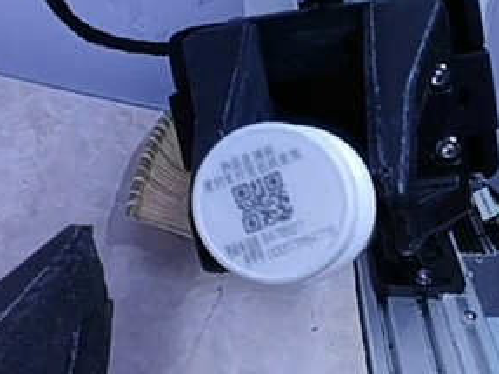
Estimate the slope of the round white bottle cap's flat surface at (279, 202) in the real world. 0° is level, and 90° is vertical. 59 degrees
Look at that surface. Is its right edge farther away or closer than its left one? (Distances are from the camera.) closer
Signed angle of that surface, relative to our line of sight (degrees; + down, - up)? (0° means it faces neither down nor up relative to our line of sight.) 3
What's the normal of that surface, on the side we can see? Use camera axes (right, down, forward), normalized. [-0.20, 0.02, -0.98]
